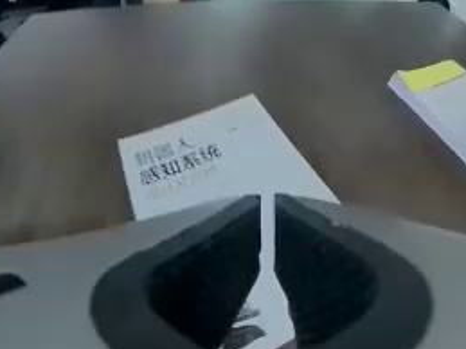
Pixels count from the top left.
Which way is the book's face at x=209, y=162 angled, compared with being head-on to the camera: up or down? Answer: up
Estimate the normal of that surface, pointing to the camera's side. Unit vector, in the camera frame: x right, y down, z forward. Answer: (-0.03, -0.52, -0.86)
